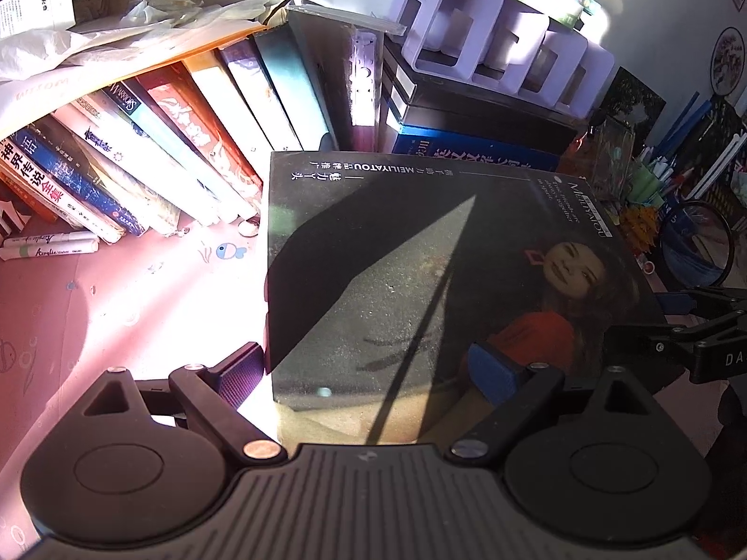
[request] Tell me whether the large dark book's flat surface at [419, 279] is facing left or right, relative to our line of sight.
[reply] right
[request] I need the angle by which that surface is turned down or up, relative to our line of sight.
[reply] up by 35 degrees
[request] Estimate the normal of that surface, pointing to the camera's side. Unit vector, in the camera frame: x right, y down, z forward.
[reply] (0.22, -0.54, -0.81)
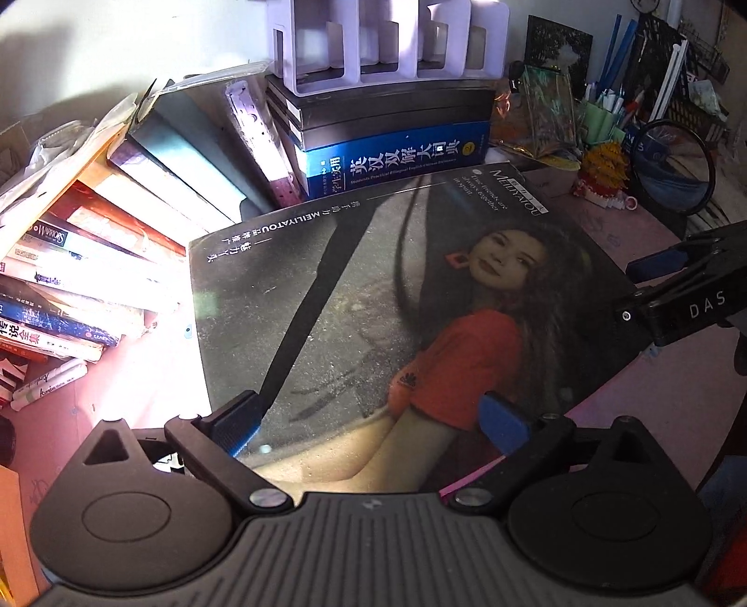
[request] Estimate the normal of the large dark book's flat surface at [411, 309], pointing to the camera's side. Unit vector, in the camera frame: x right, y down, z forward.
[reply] (0.03, -0.60, -0.80)
